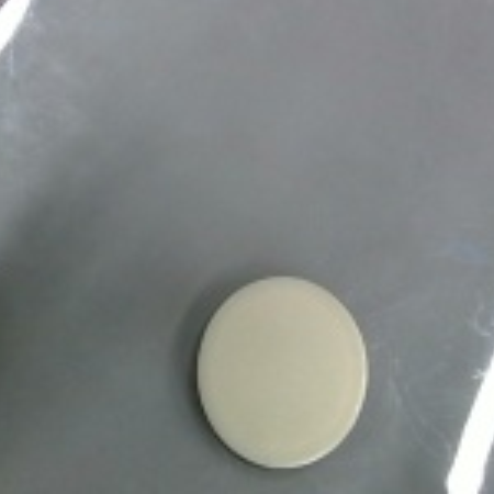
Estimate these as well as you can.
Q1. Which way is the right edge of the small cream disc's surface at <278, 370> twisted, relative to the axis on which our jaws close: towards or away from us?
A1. Away

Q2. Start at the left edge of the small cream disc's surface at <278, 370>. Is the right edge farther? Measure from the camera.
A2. Yes

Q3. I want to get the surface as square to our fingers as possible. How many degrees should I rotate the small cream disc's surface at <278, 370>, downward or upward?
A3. Turn it 35° down

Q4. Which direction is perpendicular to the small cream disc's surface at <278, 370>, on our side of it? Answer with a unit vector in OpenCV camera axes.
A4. x=0.34, y=-0.10, z=-0.94

